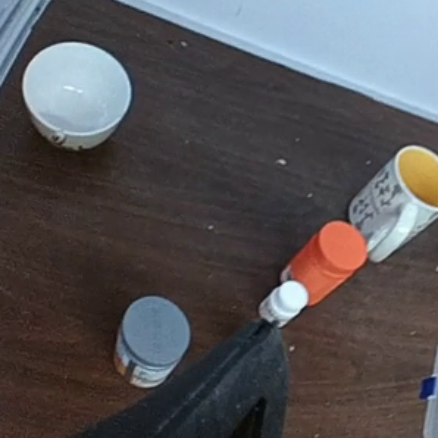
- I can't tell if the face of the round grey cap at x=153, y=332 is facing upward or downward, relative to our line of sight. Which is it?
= upward
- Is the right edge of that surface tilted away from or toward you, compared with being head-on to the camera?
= away from me
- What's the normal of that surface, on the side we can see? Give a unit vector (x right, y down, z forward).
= (0.30, -0.42, -0.85)
